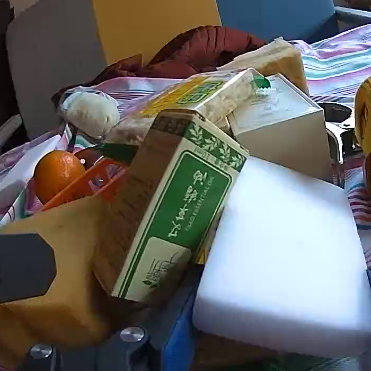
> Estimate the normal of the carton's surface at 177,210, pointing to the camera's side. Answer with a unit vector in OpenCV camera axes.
x=0.46, y=0.14, z=-0.88
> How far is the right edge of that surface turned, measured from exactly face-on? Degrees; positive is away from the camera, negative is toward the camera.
26
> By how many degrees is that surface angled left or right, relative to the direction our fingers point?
Right by 44°.
